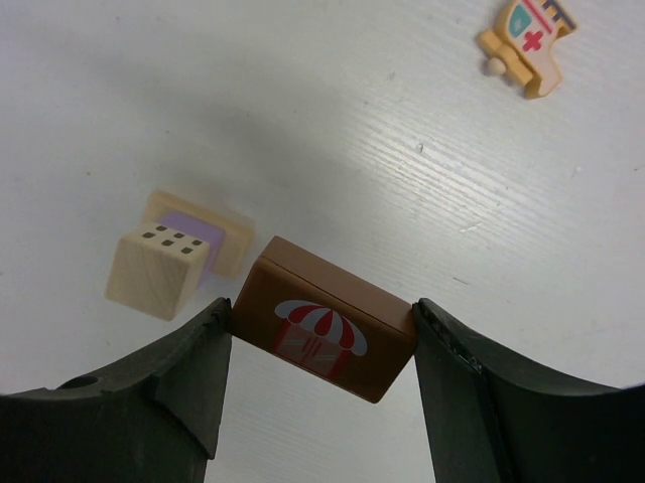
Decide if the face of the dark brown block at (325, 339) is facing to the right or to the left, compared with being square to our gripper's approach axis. Left.
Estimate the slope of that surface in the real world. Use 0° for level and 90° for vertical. 7°.
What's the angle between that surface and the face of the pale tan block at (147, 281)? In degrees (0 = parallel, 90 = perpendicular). 7°.
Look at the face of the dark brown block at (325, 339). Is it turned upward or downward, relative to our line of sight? Down.
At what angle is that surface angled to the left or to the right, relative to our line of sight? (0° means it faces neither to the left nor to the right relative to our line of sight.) Left by 9°.
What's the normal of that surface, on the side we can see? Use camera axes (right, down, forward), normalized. x=-0.14, y=0.30, z=-0.94
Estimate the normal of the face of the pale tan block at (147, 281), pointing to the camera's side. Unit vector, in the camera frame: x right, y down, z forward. x=-0.02, y=0.28, z=-0.96
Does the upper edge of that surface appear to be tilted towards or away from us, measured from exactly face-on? Towards.
